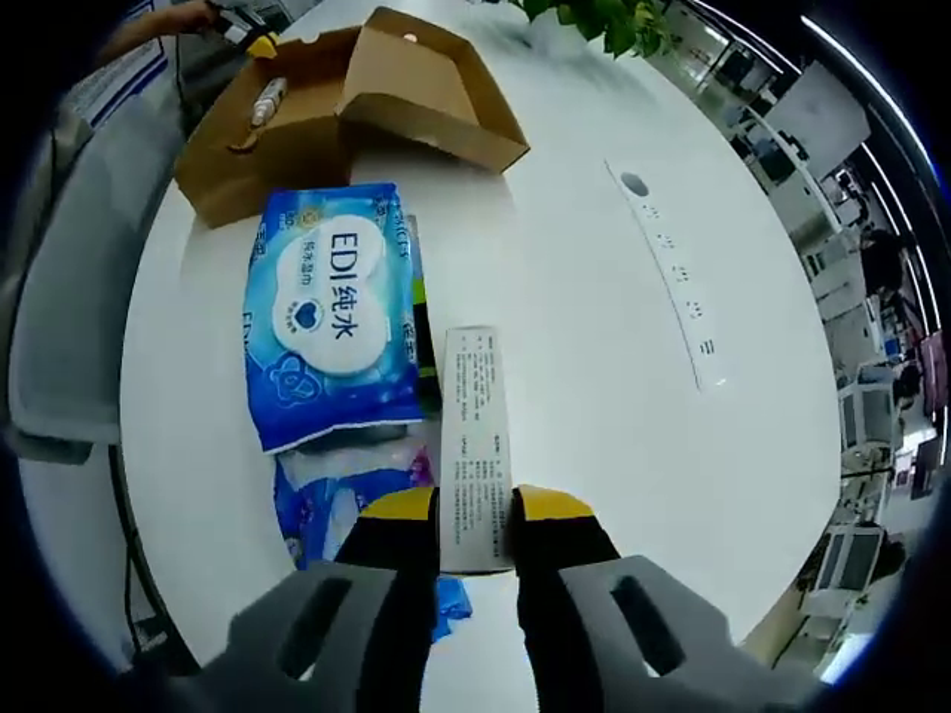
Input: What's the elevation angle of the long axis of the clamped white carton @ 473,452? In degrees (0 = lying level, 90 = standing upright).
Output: 23°
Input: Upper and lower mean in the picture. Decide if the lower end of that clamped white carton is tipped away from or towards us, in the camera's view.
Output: Towards us
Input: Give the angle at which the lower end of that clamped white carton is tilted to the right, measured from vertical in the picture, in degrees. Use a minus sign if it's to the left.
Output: 0
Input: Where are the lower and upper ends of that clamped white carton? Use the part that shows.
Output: 473,576 and 474,327
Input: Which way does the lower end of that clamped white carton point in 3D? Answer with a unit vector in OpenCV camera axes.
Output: (0.00, 0.79, -0.61)
